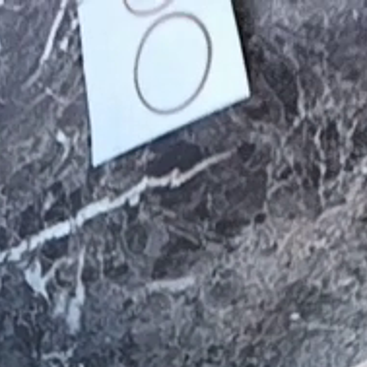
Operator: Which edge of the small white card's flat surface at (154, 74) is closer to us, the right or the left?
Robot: The right edge
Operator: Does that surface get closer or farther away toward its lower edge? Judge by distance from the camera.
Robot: Closer
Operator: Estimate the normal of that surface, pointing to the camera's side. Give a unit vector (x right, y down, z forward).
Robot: [-0.69, -0.20, -0.70]
